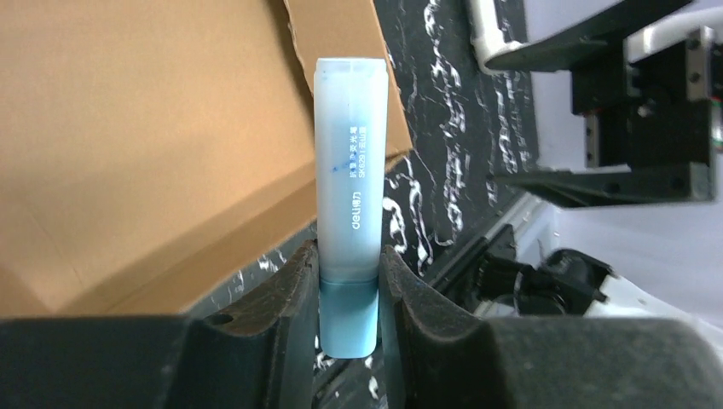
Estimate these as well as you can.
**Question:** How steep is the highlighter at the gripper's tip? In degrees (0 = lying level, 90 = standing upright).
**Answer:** 9 degrees

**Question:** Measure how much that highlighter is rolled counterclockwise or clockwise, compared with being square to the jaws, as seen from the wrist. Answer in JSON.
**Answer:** {"direction": "none", "degrees": 0}

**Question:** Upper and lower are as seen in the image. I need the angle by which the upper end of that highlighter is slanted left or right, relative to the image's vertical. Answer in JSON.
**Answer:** {"direction": "none", "degrees": 0}

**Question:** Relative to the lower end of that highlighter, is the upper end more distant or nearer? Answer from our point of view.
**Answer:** nearer

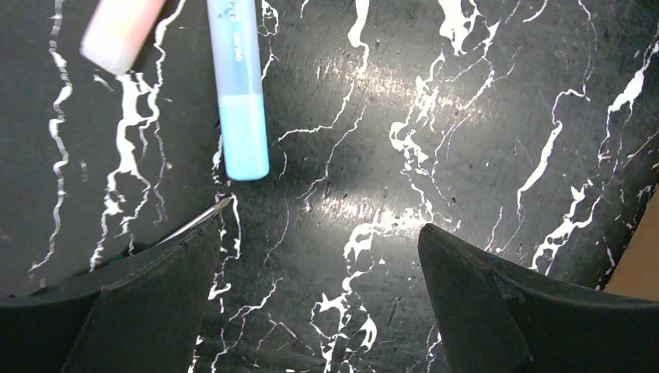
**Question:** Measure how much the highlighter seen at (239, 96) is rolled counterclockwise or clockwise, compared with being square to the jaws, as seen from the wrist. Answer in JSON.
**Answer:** {"direction": "counterclockwise", "degrees": 4}

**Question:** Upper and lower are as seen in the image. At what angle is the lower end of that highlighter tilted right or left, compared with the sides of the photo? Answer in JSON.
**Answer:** {"direction": "right", "degrees": 6}

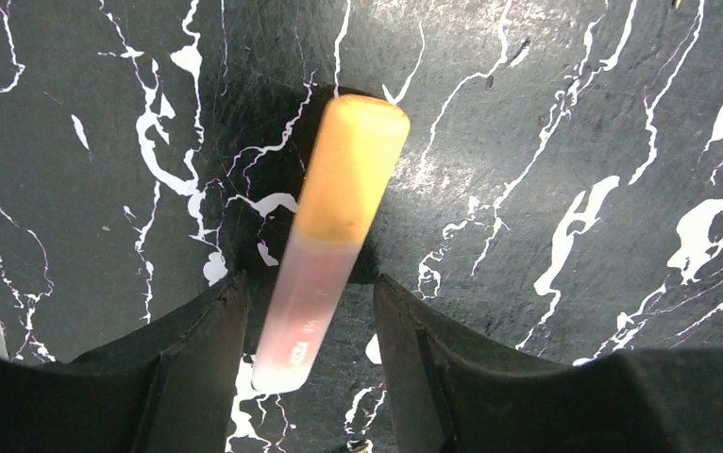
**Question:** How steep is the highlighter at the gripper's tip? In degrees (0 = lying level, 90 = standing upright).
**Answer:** 1 degree

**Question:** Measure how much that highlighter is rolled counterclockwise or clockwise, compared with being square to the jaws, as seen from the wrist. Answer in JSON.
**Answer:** {"direction": "clockwise", "degrees": 16}

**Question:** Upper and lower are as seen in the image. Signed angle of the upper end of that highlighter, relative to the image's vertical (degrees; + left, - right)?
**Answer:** -19

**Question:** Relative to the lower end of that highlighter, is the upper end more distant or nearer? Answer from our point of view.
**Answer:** nearer

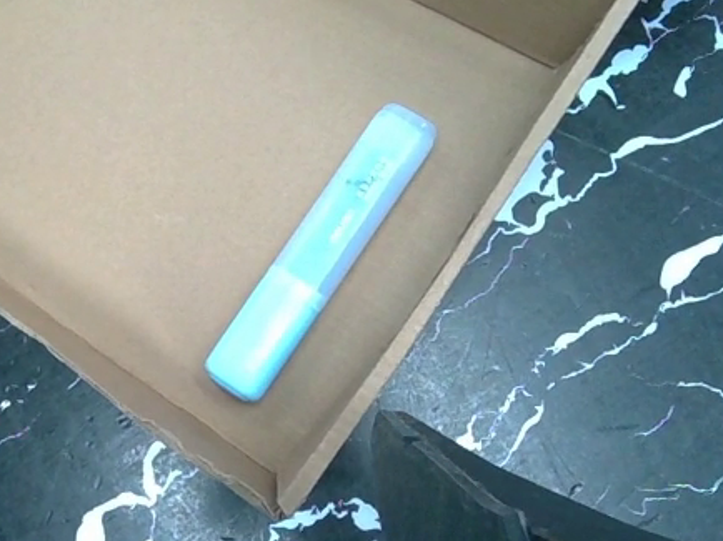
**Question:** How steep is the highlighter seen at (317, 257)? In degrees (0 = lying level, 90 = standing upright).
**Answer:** 3 degrees

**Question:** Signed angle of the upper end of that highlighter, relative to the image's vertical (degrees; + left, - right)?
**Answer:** -34

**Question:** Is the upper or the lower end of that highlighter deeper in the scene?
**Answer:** the upper end

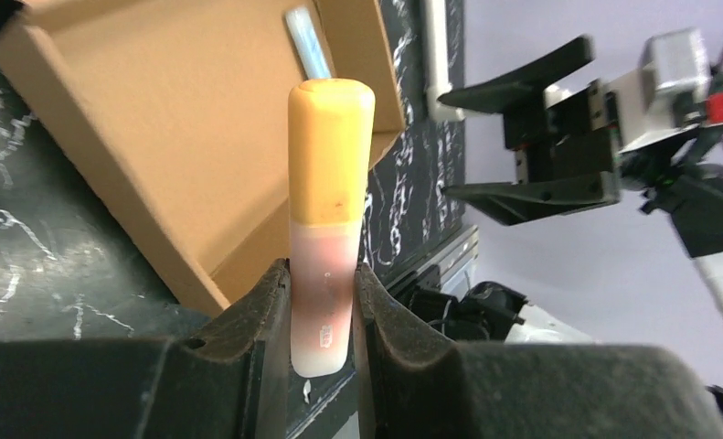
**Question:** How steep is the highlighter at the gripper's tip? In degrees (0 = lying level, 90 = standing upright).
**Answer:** 16 degrees

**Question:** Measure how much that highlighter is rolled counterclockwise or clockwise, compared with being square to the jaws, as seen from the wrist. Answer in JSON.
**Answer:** {"direction": "clockwise", "degrees": 3}

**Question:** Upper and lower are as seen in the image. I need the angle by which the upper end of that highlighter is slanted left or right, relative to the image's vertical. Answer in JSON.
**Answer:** {"direction": "right", "degrees": 3}

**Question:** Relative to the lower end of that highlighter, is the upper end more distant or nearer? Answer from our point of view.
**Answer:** nearer

